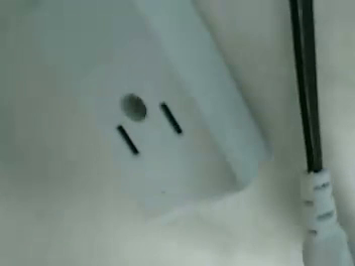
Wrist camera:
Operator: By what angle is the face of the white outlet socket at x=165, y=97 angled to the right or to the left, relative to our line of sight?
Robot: Left by 27 degrees
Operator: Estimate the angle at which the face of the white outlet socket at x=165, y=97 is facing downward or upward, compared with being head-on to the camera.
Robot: Down by 17 degrees
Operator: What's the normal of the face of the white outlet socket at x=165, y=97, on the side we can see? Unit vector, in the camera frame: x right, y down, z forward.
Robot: x=-0.42, y=0.33, z=-0.85
